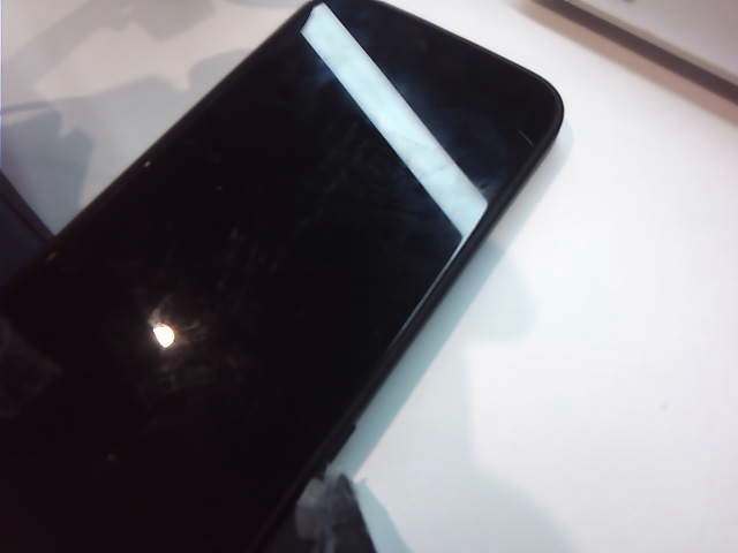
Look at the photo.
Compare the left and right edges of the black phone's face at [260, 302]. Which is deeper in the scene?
Left.
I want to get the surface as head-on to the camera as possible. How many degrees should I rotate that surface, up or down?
Turn it down by 25°.
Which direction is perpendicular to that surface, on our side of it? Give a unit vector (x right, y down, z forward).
x=-0.11, y=-0.44, z=-0.89
